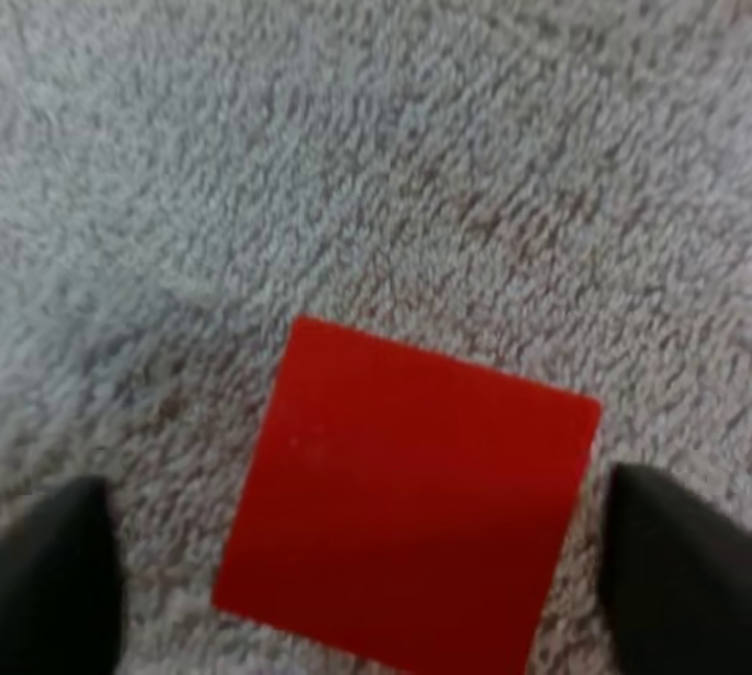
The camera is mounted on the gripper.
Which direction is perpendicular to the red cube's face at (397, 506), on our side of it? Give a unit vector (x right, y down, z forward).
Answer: [-0.07, -0.04, -1.00]
